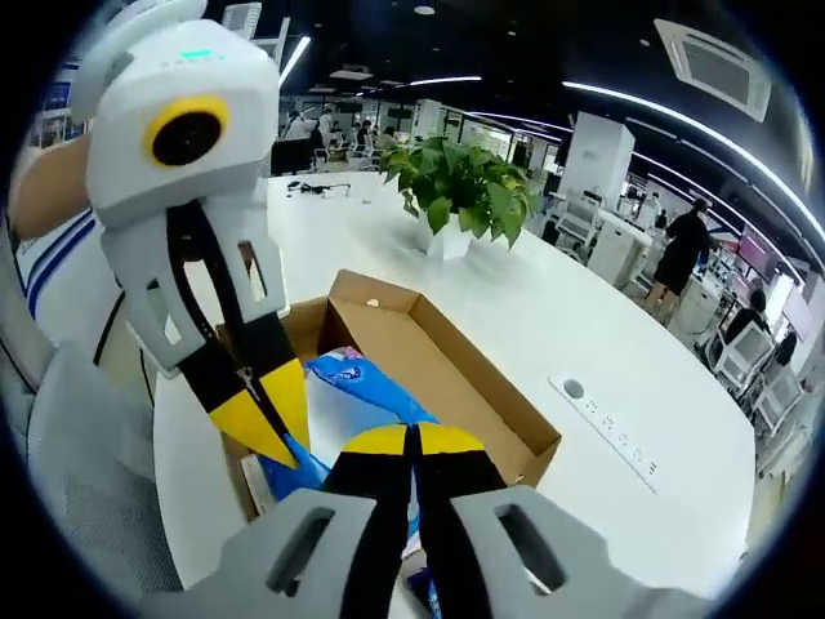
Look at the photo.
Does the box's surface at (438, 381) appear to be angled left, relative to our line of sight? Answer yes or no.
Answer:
no
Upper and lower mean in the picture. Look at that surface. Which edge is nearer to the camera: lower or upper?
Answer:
the lower edge
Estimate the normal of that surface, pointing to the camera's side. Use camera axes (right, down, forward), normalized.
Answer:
[0.52, -0.80, -0.31]
